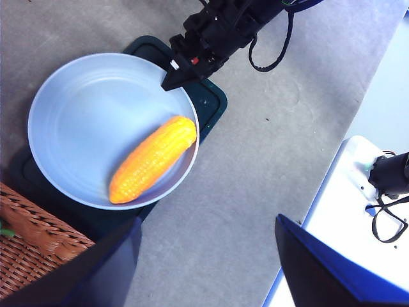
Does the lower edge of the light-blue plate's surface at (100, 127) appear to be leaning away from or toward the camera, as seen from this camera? toward
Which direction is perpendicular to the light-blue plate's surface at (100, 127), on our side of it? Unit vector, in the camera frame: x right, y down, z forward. x=0.27, y=-0.25, z=-0.93
